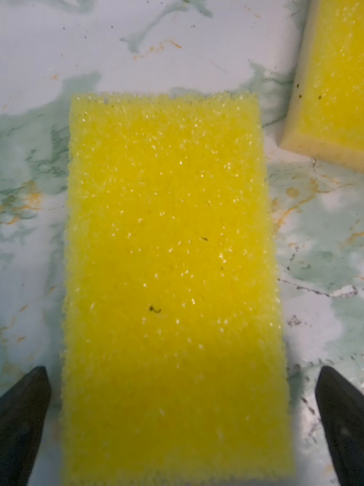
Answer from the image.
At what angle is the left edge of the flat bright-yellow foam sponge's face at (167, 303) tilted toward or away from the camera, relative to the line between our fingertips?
toward by 2 deg
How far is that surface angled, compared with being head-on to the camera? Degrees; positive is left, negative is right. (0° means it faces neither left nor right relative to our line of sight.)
0
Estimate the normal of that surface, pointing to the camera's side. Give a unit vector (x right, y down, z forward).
(0.05, -0.10, -0.99)
